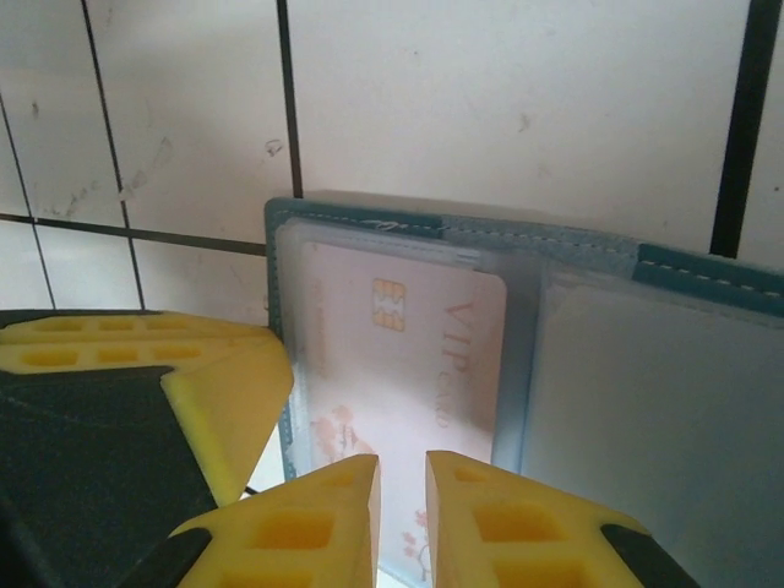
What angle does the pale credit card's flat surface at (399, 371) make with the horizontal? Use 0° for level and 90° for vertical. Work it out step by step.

Normal (right, down, forward): x=-0.58, y=0.26, z=-0.77
Up: x=-0.58, y=0.24, z=-0.78
Result: 1 deg

